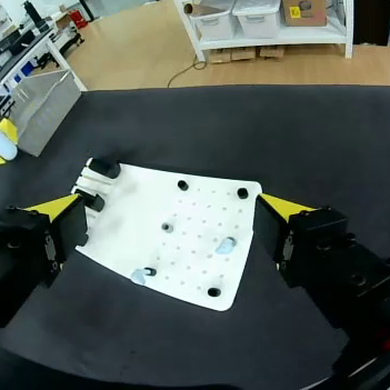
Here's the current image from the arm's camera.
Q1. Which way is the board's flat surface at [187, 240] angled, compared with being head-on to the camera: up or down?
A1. up

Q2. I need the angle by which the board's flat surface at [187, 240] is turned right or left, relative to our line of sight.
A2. 20 deg left

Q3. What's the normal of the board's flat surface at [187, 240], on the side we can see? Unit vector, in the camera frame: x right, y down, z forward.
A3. [-0.30, -0.40, -0.87]

